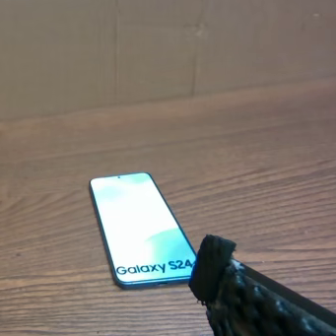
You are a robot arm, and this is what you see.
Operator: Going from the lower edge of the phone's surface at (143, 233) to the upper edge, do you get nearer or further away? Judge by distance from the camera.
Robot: further away
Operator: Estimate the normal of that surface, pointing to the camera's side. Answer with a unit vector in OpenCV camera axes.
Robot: (0.09, -0.83, -0.55)
